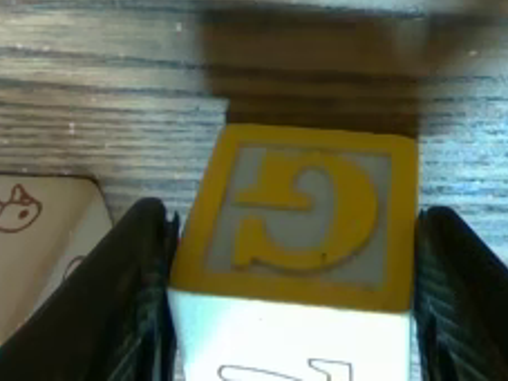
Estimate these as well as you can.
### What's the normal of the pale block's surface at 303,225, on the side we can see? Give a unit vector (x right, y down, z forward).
(-0.05, -0.69, -0.72)

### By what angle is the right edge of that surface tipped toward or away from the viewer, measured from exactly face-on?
1° toward

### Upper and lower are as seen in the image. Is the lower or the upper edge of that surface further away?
upper

